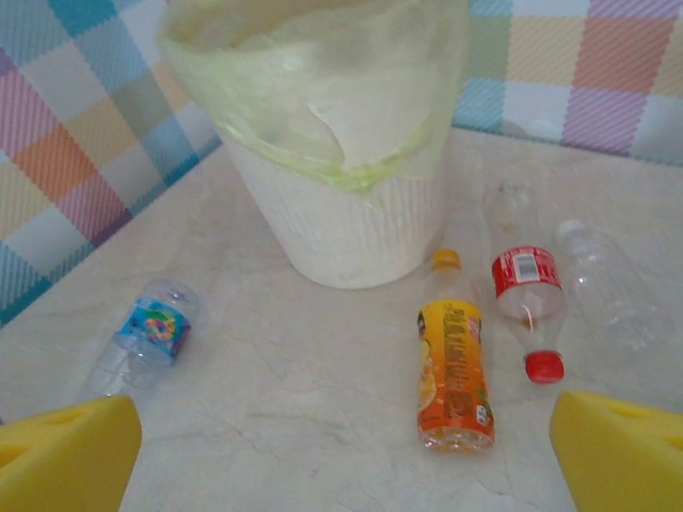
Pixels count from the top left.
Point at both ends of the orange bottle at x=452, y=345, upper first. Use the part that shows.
x=448, y=248 and x=455, y=451

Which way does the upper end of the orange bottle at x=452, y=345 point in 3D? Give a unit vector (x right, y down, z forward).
x=0.15, y=-0.70, z=0.70

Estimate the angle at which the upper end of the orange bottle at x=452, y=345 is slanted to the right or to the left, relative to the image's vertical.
2 degrees left.

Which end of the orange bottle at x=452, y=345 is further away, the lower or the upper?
Upper.

